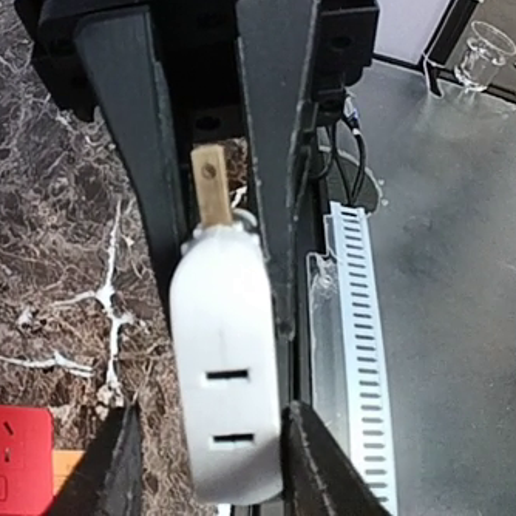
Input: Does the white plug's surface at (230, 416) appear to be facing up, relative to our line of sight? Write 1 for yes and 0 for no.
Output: 0
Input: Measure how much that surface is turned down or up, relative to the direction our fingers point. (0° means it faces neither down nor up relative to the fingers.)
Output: Up by 20 degrees.
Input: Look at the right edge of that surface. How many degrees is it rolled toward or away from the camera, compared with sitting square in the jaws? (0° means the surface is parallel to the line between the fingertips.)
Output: Toward by 4 degrees.
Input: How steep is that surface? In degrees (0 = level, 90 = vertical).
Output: 54 degrees.
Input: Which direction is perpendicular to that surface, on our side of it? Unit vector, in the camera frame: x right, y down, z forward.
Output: x=0.02, y=0.28, z=-0.96
